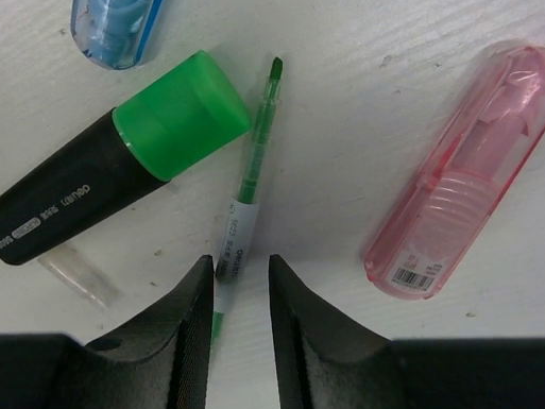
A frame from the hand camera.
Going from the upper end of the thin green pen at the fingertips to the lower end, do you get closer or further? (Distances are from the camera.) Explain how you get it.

Ends: lower (212, 342); upper (279, 58)
Axis, upper to lower (right, down, forward): (-0.24, 0.88, 0.40)
Result: Further.

